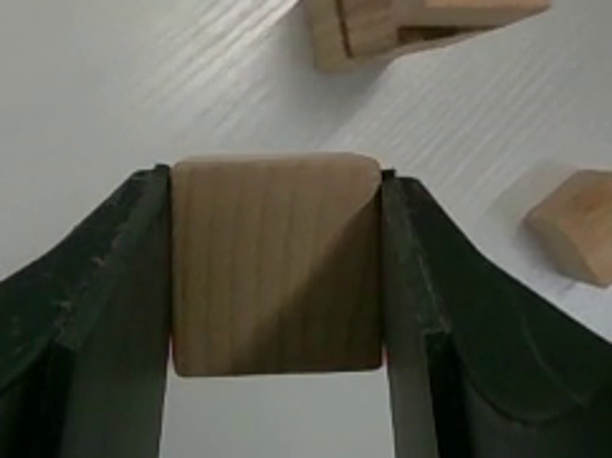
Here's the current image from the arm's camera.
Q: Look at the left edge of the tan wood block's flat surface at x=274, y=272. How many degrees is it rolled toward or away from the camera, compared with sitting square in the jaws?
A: Toward the camera by 4 degrees
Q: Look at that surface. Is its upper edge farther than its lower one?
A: No
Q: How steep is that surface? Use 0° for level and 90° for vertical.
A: 5 degrees
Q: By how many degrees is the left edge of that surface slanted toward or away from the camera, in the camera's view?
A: Toward the camera by 1 degree
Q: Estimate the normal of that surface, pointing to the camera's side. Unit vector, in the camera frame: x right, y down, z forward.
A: [0.05, 0.11, -0.99]
